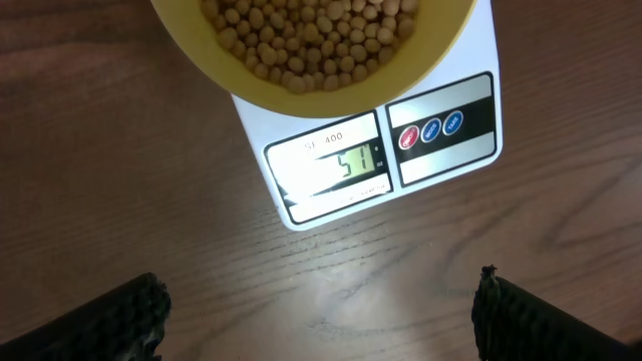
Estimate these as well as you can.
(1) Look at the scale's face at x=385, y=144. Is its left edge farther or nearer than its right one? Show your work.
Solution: Normal (right, down, forward): [0.17, 0.37, -0.91]
Result: Nearer
